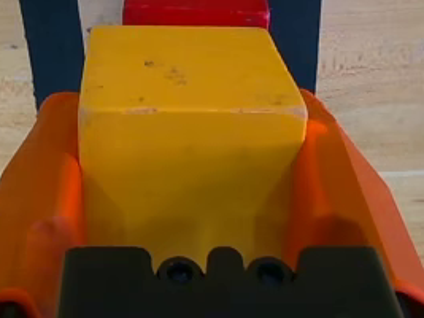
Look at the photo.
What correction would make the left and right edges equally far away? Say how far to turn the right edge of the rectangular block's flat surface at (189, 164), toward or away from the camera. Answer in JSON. {"turn": "toward", "degrees": 6}
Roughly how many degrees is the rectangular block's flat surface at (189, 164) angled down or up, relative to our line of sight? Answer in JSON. {"direction": "down", "degrees": 35}
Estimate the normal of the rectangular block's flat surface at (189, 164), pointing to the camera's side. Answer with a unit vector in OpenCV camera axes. (0.12, 0.56, -0.82)
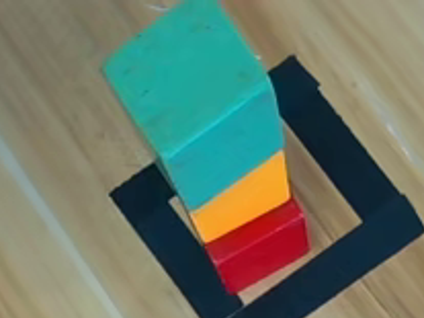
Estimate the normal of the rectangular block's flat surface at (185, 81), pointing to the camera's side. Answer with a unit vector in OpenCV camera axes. (-0.18, -0.42, -0.89)
